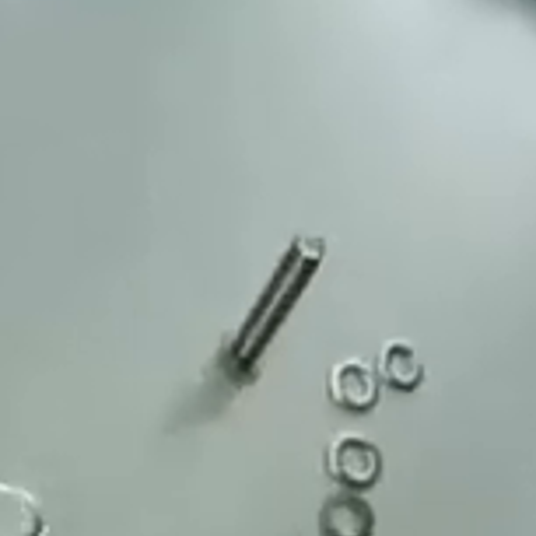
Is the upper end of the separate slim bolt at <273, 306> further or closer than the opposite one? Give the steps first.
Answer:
Ends: upper <315, 236>; lower <229, 375>
Axis, lower to upper (right, down, forward): [0.34, -0.58, -0.74]
Result: closer
